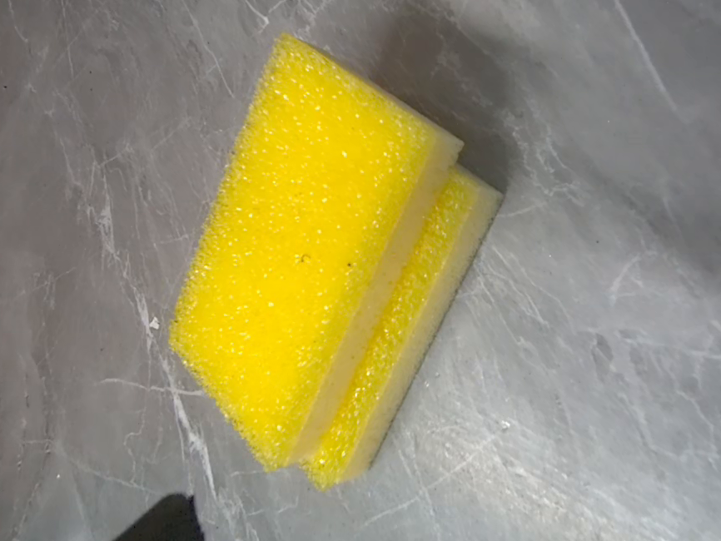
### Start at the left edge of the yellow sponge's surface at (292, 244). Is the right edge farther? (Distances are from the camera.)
no

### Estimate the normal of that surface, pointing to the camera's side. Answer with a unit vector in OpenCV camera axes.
(-0.65, 0.05, -0.76)

